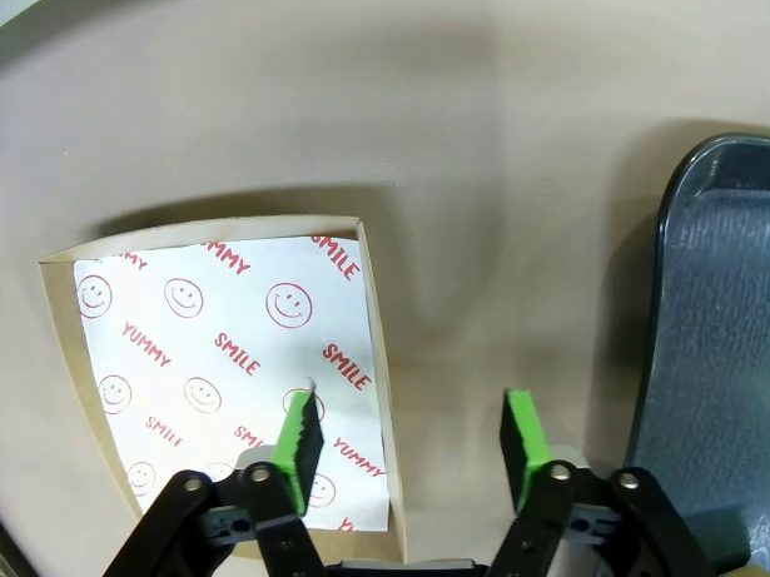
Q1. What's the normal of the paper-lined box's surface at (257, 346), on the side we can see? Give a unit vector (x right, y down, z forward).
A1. (-0.13, 0.31, -0.94)

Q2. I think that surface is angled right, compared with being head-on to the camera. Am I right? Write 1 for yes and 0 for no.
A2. 0

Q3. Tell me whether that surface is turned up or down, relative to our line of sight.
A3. down

